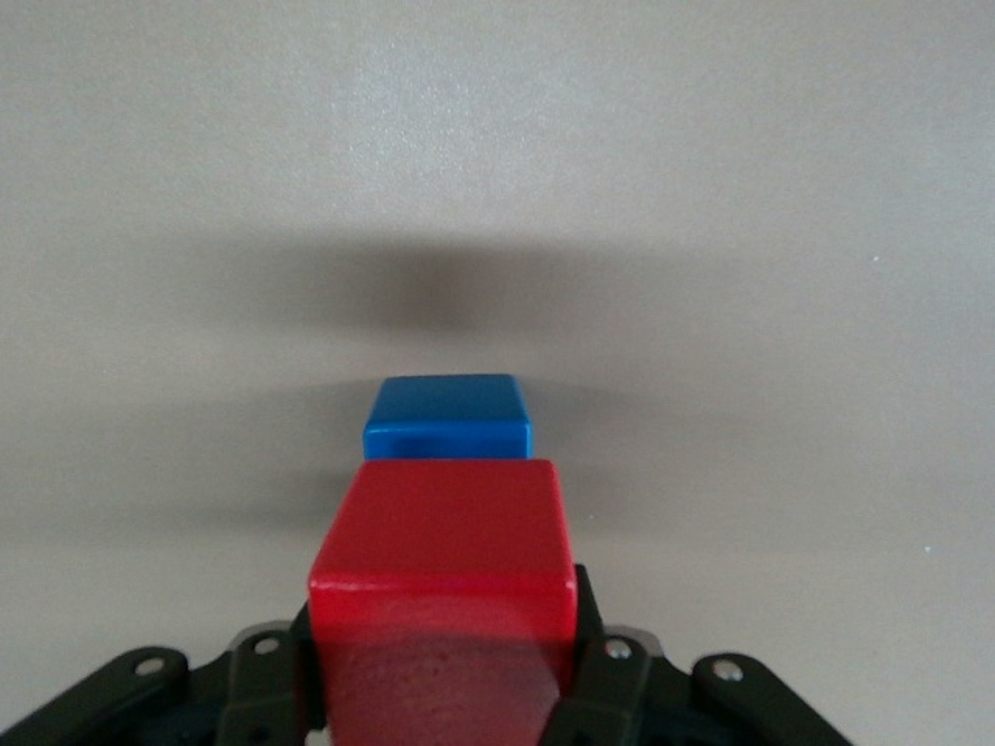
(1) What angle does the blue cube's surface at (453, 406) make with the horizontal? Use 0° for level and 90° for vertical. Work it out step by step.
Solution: Normal (right, down, forward): x=0.00, y=-0.95, z=-0.32
Up: x=0.07, y=0.27, z=-0.96
Result: 87°.
